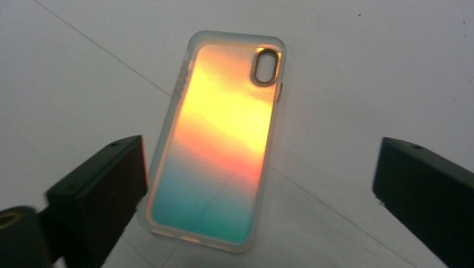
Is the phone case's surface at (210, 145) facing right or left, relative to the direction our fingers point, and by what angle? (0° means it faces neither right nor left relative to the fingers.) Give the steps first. Normal (right, down, forward): x=-0.08, y=-0.31, z=-0.95
Fingers: x=-0.01, y=-0.31, z=0.95
Result: 6° left
